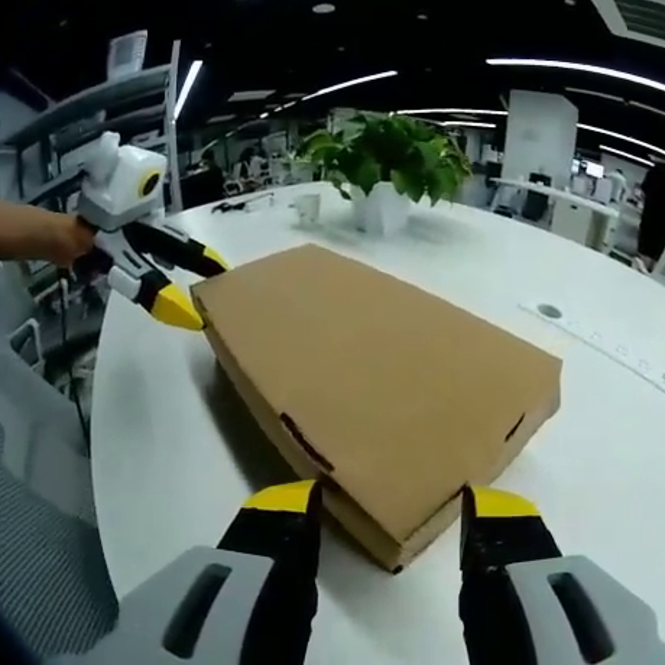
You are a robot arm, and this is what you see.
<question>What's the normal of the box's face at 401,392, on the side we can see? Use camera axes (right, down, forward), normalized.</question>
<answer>(-0.12, -0.83, -0.54)</answer>
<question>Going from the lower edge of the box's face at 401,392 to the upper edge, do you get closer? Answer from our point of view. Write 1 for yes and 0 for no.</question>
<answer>0</answer>
